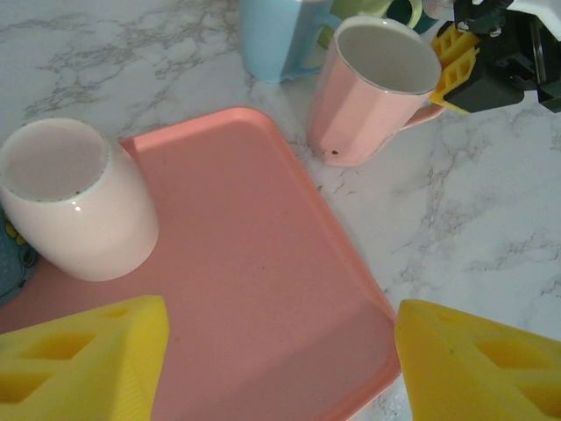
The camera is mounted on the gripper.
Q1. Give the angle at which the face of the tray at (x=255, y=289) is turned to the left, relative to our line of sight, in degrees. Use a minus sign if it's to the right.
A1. -9

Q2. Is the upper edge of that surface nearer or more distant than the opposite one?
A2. More distant.

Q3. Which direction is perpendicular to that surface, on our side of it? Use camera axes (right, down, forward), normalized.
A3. (0.22, -0.40, -0.89)

